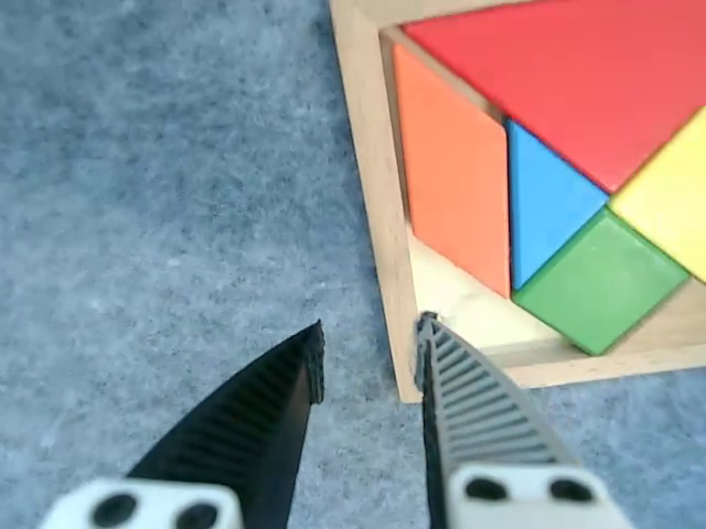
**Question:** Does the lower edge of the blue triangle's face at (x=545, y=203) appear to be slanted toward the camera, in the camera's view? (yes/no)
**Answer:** no

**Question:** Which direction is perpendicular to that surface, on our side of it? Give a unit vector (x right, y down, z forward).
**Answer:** [-0.03, 0.43, -0.90]

